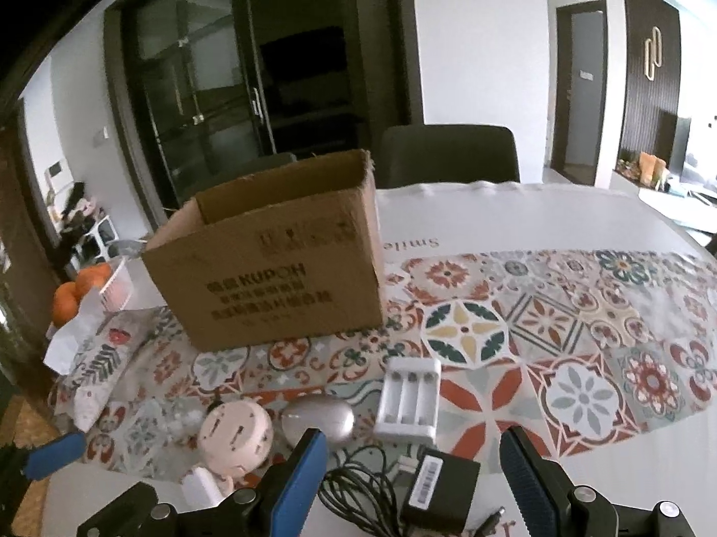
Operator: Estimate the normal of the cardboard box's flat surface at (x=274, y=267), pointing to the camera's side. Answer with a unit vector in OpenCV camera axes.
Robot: [-0.02, 0.58, -0.82]
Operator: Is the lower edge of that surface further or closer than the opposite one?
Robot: further
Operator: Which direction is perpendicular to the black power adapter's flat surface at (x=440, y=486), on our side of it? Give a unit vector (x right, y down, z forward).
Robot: [-0.06, -0.87, -0.49]
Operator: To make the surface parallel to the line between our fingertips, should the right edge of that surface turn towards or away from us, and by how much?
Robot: turn it 2 degrees towards us
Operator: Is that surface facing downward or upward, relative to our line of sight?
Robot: up
